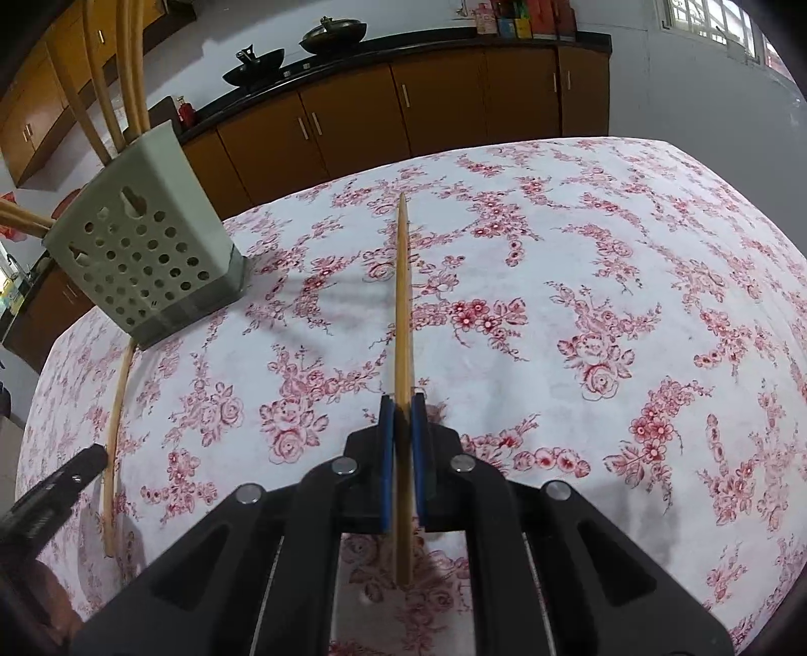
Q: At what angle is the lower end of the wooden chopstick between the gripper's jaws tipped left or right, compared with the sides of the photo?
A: 0 deg
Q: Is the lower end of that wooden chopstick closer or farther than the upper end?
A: closer
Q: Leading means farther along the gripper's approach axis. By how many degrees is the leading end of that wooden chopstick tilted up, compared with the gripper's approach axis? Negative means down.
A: 34
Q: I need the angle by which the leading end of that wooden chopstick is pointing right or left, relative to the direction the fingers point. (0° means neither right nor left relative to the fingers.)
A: 0 deg
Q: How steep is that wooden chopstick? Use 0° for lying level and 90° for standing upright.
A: 3 deg
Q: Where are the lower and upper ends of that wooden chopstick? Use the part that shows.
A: (403, 585) and (403, 193)
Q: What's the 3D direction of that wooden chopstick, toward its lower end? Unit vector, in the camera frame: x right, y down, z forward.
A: x=0.00, y=0.75, z=-0.67
